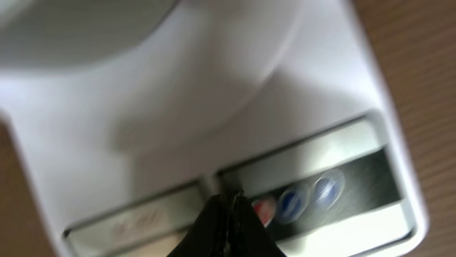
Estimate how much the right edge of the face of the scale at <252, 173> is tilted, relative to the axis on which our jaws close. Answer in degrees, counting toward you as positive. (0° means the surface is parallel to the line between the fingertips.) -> 3
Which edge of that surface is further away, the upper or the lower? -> the lower edge
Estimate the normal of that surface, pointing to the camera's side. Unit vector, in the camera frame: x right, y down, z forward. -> (-0.06, 0.09, -0.99)
